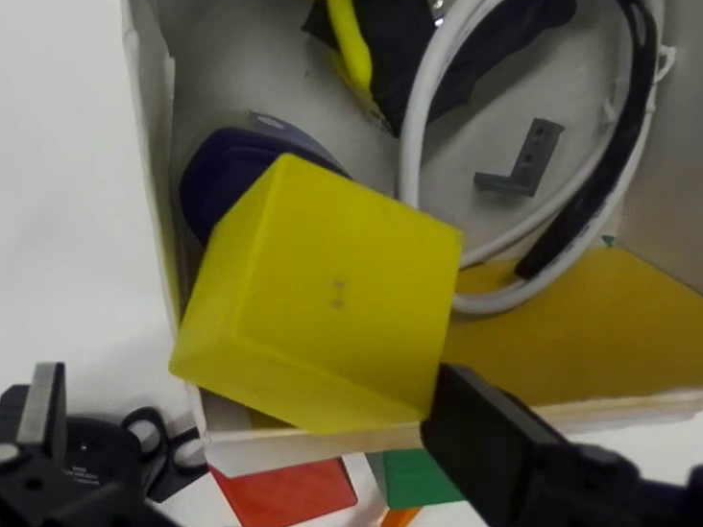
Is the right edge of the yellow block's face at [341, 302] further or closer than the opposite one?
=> Further
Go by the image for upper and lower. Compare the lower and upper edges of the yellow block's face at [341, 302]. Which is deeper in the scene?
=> The upper edge
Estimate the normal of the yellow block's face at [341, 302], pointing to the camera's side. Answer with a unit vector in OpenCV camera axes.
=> [0.52, -0.21, -0.83]
